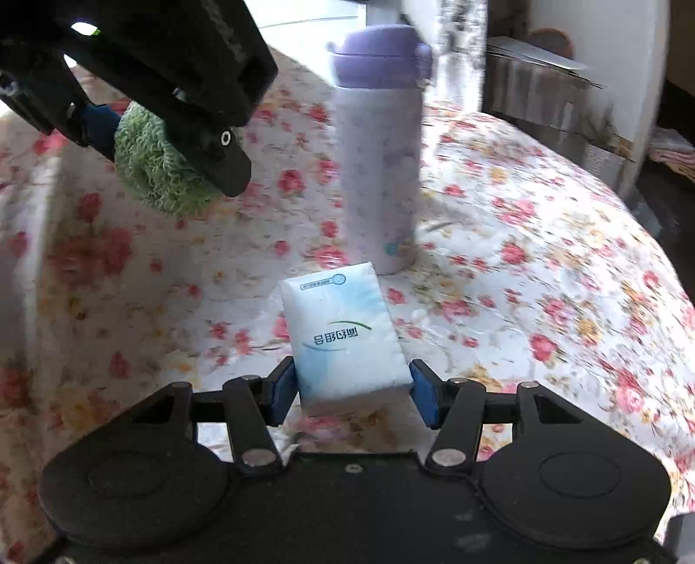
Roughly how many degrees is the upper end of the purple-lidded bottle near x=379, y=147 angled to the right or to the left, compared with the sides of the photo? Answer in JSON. {"direction": "none", "degrees": 0}
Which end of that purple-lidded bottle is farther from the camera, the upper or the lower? Lower
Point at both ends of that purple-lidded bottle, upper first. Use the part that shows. x=377, y=23 and x=378, y=275
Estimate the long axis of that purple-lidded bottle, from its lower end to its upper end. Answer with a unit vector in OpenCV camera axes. (-0.05, -0.75, -0.66)
